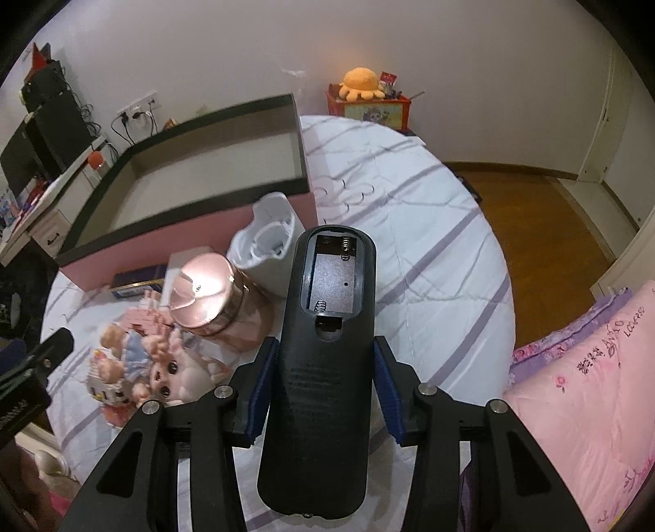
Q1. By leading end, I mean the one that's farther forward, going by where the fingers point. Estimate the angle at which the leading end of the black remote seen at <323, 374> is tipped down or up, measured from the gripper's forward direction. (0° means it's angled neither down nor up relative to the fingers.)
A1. 44° up

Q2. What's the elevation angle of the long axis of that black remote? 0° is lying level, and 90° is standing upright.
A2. 1°

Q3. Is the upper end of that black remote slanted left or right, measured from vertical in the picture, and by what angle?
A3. 7° right

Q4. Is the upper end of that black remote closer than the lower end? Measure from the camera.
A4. no

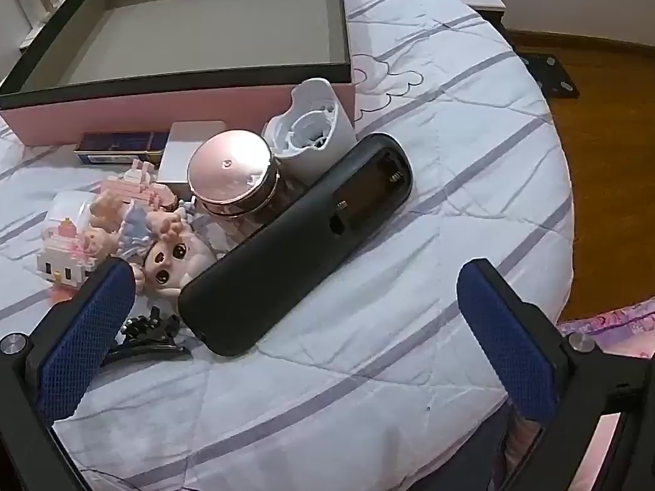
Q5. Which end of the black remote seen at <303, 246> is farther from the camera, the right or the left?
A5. the right end

